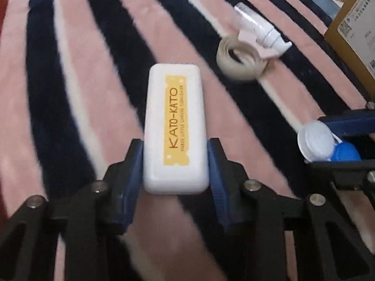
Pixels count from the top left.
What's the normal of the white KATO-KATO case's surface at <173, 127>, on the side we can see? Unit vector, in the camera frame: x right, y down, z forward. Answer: (0.06, -0.40, -0.91)
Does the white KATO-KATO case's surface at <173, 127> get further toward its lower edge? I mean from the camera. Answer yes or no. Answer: No
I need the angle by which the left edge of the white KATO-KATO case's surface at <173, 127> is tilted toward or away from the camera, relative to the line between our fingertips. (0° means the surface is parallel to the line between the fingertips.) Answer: 0°
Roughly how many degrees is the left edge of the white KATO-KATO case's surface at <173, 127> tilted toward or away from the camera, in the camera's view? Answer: Toward by 1°
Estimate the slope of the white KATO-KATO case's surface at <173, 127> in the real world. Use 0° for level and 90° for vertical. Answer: 5°
